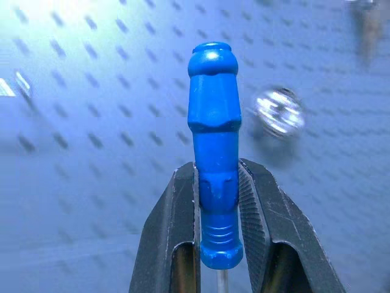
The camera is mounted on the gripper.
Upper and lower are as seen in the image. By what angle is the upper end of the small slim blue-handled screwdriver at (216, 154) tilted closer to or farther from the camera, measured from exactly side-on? closer to the camera by 9°
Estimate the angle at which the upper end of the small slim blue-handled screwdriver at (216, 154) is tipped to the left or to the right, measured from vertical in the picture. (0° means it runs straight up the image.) to the left by 3°
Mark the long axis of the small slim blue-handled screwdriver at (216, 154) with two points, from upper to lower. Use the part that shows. (210, 42) and (221, 269)
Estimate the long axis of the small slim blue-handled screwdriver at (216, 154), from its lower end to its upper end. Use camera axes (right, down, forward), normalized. x=-0.05, y=-0.99, z=-0.10
